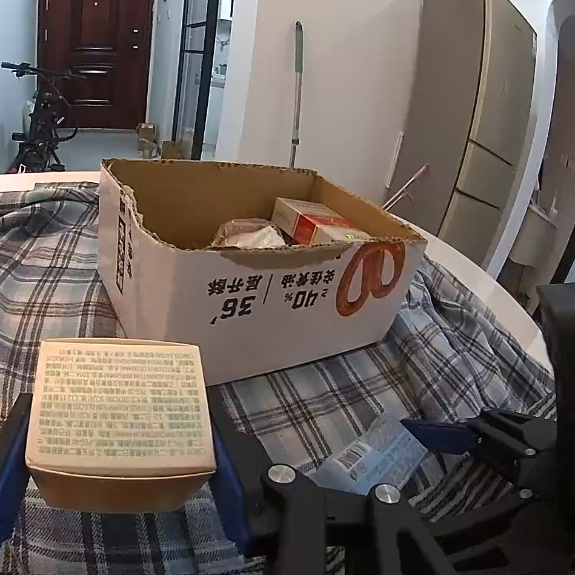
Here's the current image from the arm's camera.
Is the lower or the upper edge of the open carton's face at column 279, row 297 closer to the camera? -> Upper
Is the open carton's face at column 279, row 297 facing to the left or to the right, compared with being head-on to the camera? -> Right
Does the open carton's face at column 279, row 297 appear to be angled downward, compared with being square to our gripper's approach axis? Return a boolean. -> True
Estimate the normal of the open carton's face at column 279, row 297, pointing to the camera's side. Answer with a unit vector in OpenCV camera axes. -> (0.56, 0.54, -0.63)
